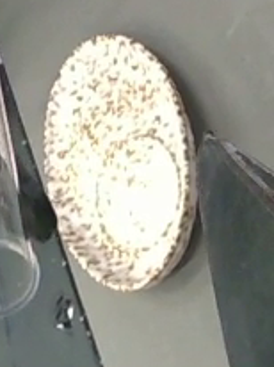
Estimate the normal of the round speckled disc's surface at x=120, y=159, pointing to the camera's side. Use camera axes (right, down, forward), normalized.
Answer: x=-0.67, y=-0.18, z=-0.71
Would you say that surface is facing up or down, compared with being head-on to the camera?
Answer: Up.
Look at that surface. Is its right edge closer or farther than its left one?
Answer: Closer.
